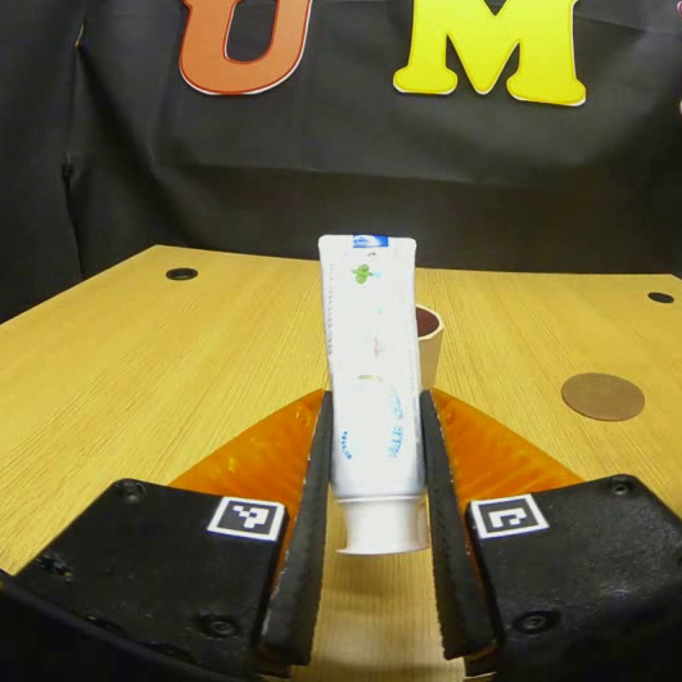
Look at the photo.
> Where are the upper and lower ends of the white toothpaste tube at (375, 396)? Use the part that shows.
(367, 234) and (385, 554)
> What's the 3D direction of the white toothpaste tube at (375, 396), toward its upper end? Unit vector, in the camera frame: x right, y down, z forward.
(-0.01, -0.96, 0.29)
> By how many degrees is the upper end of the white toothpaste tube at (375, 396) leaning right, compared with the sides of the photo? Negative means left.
-3
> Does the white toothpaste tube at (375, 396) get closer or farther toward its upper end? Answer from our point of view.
farther
